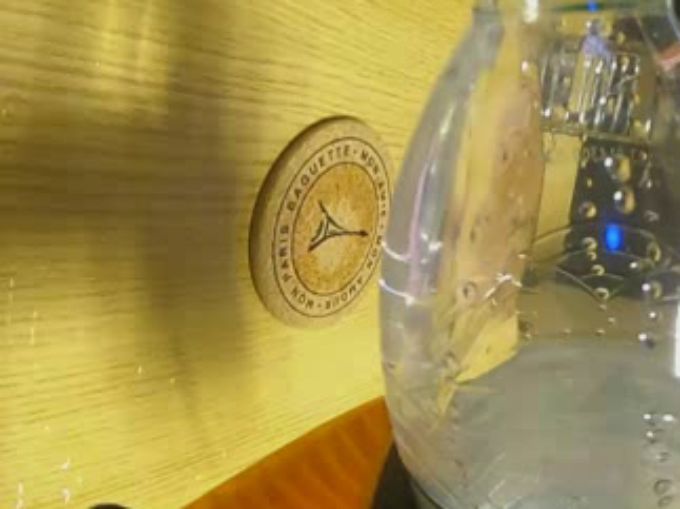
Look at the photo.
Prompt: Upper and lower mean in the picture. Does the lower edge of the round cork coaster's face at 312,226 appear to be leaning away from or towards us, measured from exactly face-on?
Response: Away.

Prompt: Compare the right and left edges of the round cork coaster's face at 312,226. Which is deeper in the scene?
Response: Right.

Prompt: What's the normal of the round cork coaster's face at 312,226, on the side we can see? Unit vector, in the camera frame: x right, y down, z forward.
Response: [0.79, 0.16, -0.59]

